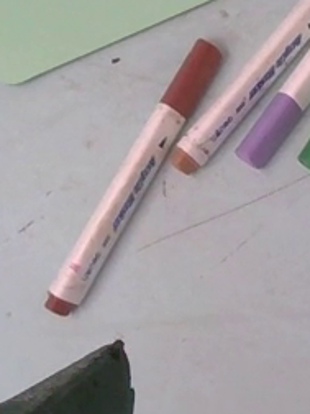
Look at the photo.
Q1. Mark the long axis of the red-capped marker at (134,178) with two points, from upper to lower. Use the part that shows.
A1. (213,45) and (55,313)

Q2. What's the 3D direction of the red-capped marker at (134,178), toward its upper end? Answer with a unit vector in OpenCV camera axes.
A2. (0.50, -0.86, 0.01)

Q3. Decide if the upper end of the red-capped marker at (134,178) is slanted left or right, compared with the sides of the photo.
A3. Right.

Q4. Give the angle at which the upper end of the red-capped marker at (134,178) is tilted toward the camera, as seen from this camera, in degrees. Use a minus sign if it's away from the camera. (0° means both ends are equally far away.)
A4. -2

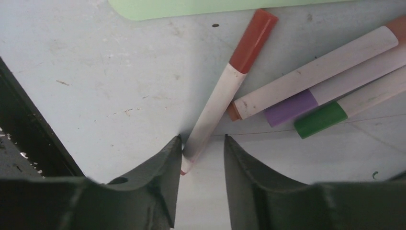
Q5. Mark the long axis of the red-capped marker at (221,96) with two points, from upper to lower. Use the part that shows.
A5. (268,12) and (179,173)

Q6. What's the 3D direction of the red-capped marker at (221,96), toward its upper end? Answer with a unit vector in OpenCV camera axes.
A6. (0.40, -0.76, -0.51)

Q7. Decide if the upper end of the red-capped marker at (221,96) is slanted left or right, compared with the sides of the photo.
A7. Right.

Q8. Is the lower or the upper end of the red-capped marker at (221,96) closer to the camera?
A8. Upper.

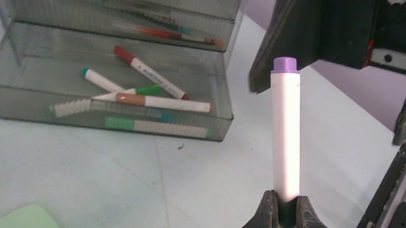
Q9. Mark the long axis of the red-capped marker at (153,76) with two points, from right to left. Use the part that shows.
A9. (187,101) and (115,47)

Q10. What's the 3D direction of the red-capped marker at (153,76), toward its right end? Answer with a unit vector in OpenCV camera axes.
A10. (0.77, 0.57, -0.29)

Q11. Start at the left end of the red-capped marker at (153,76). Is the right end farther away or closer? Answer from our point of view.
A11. Closer.

